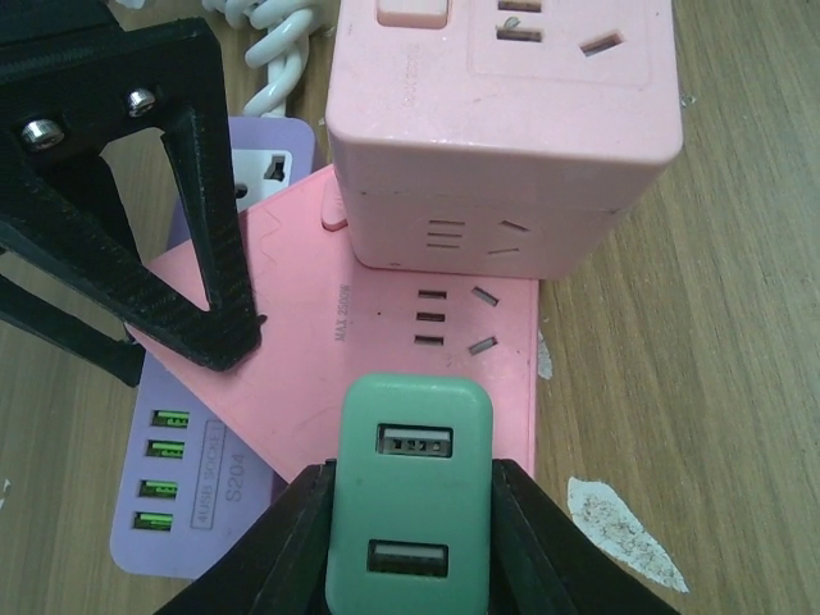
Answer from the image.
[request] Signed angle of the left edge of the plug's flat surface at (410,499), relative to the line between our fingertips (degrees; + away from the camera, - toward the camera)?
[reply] 2
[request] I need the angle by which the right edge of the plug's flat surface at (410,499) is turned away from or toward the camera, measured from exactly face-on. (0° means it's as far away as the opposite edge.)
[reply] Toward by 3 degrees.
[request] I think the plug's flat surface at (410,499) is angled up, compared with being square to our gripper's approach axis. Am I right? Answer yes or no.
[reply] Yes.
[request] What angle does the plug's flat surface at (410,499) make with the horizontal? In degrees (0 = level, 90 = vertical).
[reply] 21 degrees.
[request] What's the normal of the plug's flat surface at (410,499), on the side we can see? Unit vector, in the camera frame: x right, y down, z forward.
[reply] x=-0.05, y=-0.30, z=-0.95
